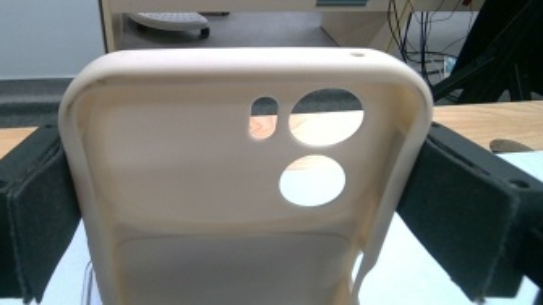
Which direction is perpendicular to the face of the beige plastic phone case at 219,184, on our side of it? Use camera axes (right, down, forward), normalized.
[0.24, 0.51, -0.83]
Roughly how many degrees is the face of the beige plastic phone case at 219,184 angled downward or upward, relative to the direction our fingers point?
5 degrees down.
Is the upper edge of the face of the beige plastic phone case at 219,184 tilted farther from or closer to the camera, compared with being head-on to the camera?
Closer.
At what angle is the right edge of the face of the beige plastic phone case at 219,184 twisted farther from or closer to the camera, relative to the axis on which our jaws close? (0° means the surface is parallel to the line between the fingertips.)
4 degrees farther.
